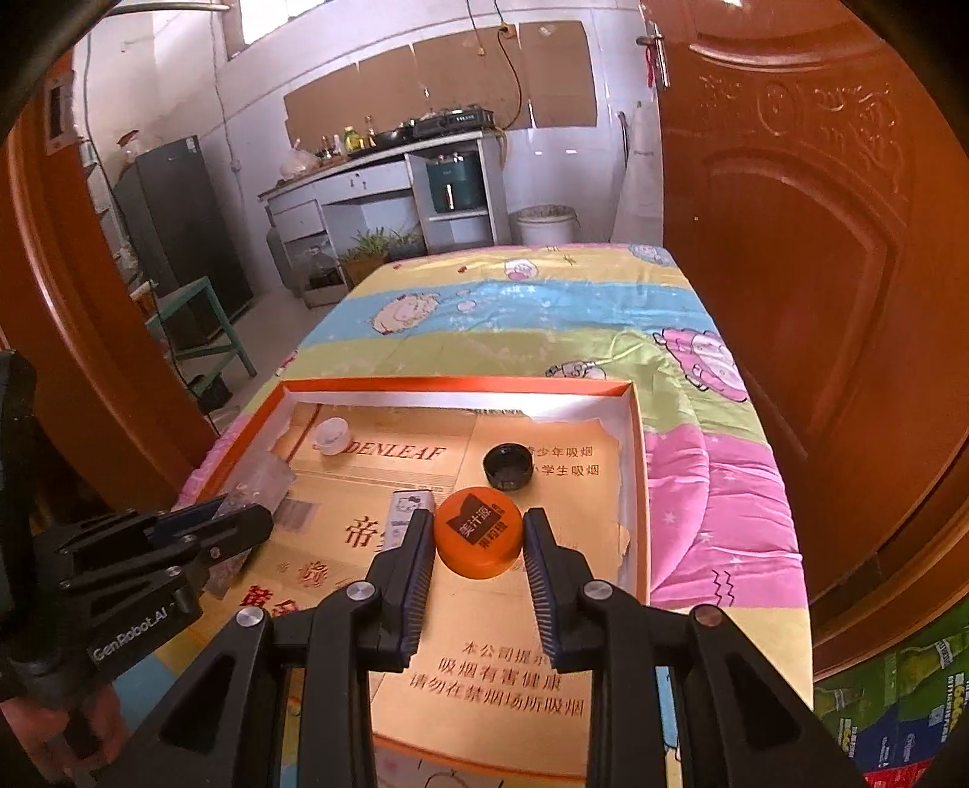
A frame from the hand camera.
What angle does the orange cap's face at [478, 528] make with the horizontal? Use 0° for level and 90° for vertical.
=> 8 degrees
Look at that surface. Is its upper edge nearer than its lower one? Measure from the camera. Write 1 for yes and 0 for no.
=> 0
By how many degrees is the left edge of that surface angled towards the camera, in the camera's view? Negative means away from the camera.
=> -2
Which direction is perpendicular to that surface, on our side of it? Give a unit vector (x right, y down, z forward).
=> (-0.02, -0.75, -0.66)
